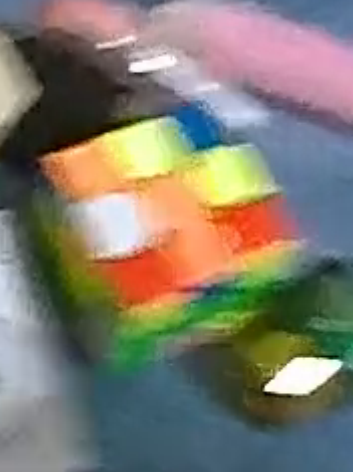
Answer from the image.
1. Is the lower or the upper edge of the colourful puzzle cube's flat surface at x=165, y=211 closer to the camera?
lower
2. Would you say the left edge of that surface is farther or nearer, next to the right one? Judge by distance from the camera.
nearer
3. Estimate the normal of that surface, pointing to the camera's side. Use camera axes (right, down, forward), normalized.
[0.17, -0.44, -0.88]
